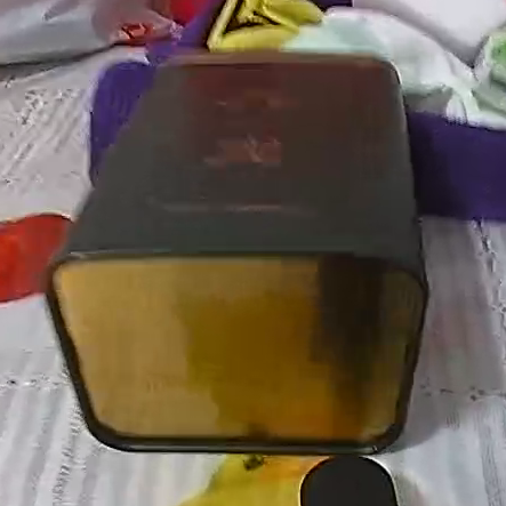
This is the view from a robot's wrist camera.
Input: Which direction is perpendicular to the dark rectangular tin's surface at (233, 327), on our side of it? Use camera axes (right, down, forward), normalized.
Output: x=-0.10, y=0.57, z=-0.82
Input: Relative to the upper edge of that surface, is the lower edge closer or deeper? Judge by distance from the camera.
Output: Deeper
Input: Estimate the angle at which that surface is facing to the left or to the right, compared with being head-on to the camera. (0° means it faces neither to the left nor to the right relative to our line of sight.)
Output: 8 degrees left
